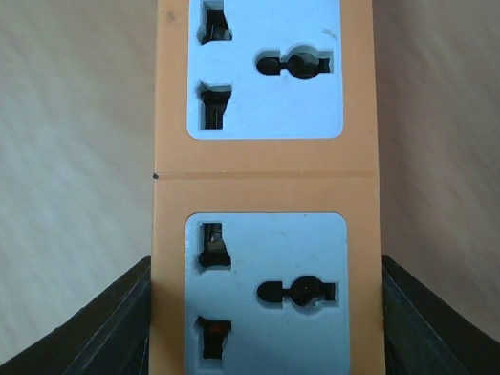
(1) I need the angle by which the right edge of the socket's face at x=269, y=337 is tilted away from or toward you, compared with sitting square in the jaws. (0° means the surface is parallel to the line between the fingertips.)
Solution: 0 degrees
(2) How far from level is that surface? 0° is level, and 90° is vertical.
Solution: 1 degree
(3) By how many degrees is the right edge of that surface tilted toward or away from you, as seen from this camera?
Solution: 0 degrees
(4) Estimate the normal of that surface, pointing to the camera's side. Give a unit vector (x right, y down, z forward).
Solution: (-0.05, 0.00, -1.00)
